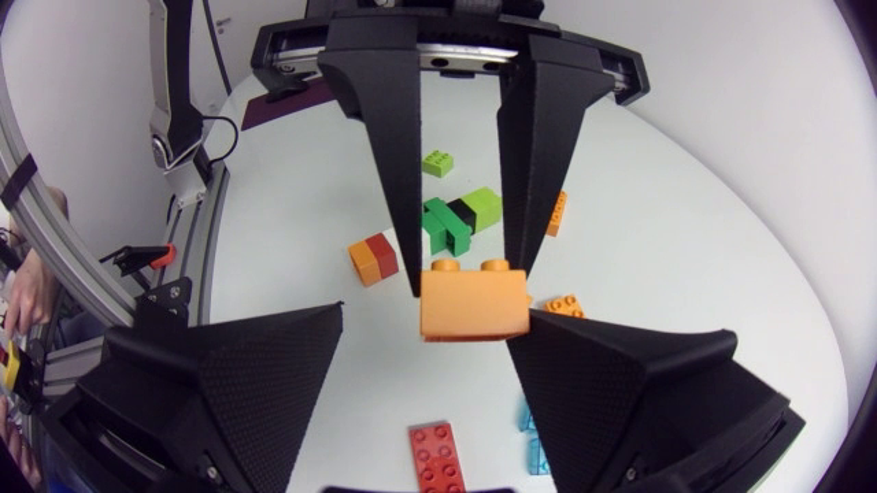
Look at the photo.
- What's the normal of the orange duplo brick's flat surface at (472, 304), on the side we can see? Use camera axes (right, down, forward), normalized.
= [0.04, -0.33, -0.94]
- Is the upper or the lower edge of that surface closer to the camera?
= Lower.
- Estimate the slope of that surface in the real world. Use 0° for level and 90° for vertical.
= 22 degrees.
